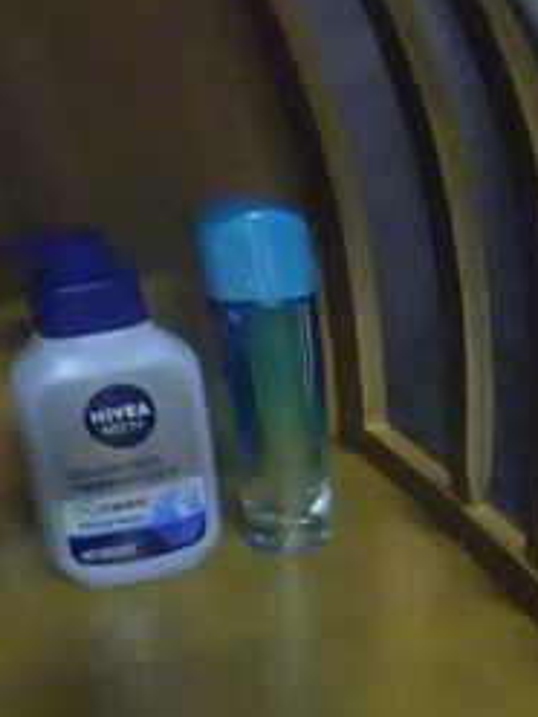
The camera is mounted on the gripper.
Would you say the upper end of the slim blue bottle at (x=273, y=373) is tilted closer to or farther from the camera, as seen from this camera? Closer
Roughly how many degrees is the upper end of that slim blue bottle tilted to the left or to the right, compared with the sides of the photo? 8° left
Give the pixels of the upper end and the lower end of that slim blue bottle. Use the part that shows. (x=240, y=197) and (x=288, y=551)
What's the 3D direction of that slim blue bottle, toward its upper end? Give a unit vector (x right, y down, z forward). [-0.06, -0.92, -0.39]
